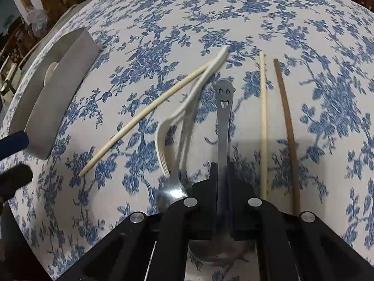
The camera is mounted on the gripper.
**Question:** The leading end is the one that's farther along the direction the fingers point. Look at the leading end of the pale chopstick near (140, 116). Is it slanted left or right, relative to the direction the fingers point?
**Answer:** right

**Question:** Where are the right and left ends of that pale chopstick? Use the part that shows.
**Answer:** (209, 64) and (79, 176)

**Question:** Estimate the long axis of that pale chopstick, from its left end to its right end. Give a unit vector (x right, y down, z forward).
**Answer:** [0.76, -0.65, 0.05]

